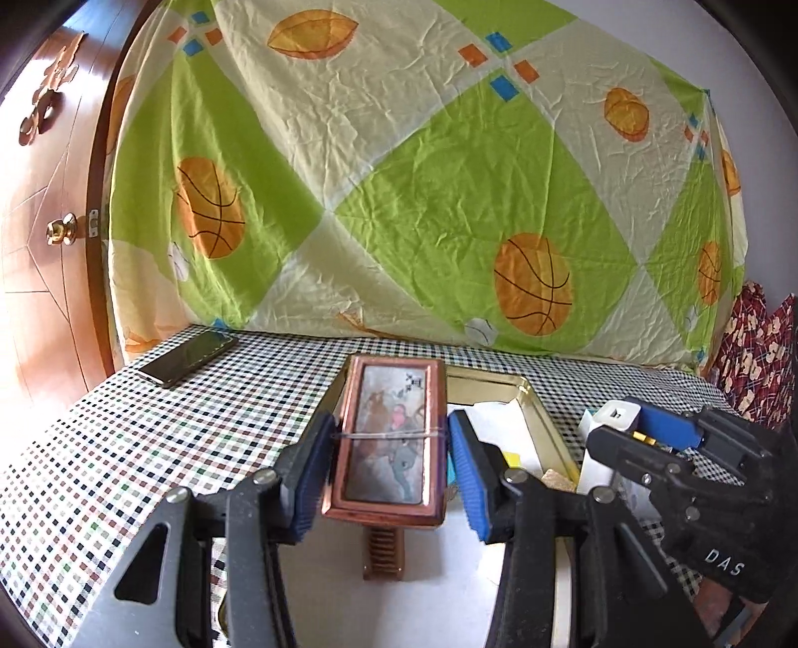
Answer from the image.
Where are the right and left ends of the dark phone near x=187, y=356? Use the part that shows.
x=233, y=331 and x=142, y=383
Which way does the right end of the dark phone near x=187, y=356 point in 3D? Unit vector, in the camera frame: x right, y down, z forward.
[0.24, -0.31, 0.92]
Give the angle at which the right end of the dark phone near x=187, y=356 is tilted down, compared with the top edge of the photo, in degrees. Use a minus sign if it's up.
-30
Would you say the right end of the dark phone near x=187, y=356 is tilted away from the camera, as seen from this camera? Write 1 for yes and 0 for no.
1
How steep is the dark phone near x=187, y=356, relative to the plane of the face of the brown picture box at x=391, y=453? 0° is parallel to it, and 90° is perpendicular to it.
24 deg.
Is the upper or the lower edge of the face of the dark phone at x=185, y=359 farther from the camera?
Upper.
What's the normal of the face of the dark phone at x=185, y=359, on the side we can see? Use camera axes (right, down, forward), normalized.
[0.10, -0.94, -0.34]
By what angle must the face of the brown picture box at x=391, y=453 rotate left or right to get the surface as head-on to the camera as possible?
0 deg.
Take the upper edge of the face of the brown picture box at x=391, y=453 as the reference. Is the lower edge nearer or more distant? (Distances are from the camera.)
Nearer.
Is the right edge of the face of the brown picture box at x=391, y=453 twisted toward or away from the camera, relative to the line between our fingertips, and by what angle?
Toward by 1 deg.
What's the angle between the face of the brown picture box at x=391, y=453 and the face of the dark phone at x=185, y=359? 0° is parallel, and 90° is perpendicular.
24 deg.
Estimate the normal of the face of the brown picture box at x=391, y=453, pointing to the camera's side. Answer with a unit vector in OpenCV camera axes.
[0.02, -0.73, -0.69]
